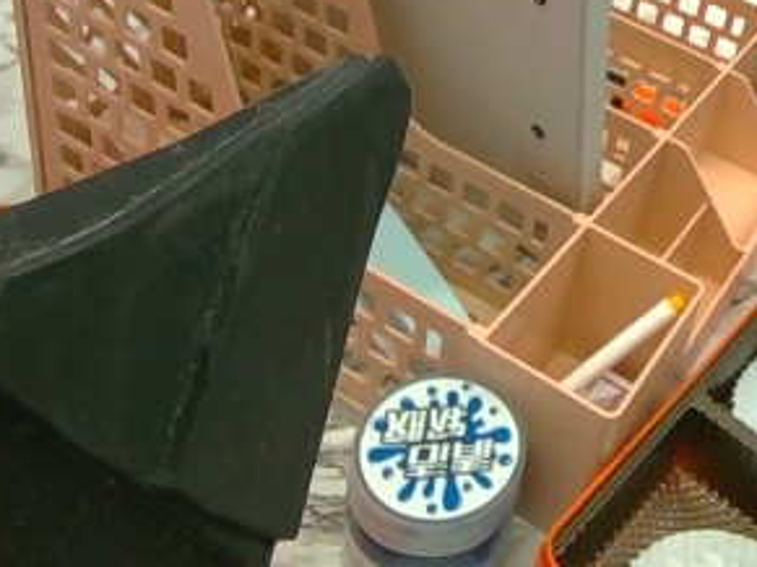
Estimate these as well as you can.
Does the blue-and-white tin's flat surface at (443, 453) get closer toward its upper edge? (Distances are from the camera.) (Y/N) N
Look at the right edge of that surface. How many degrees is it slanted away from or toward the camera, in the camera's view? 2° away from the camera
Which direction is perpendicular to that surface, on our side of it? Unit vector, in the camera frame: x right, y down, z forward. x=0.00, y=-0.64, z=-0.77
